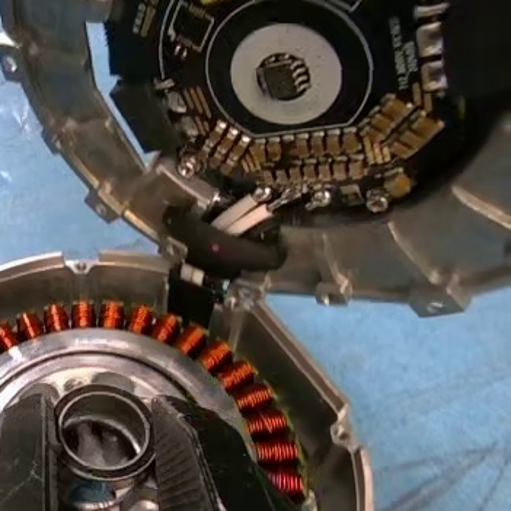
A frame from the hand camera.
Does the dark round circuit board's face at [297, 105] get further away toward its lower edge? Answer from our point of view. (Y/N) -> Y
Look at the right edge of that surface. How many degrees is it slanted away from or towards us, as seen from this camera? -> Towards us by 18°
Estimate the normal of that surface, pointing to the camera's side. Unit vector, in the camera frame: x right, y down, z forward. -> (-0.32, 0.67, -0.67)
